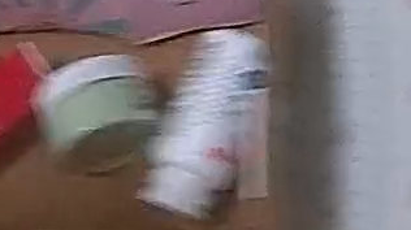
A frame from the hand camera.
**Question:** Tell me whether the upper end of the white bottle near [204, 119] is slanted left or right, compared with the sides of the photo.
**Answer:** Right

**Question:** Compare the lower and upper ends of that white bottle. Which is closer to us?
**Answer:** The lower end

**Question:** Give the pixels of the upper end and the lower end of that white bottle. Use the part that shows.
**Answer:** [237, 27] and [172, 212]

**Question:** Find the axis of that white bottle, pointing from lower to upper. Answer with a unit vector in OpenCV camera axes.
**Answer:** (0.33, -0.93, 0.15)

